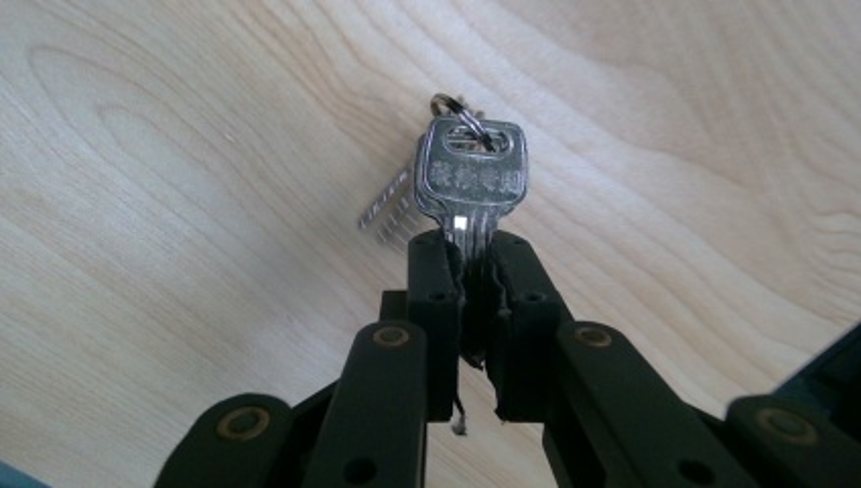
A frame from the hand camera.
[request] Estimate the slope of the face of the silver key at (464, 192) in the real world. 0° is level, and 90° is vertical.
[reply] 12 degrees
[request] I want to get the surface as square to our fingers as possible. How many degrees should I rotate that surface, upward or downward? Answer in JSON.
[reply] {"turn": "down", "degrees": 10}
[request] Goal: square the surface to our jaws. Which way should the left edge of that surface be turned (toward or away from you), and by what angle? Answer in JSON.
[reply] {"turn": "toward", "degrees": 2}
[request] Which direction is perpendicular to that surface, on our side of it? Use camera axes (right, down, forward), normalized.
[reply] (-0.02, 0.14, -0.99)
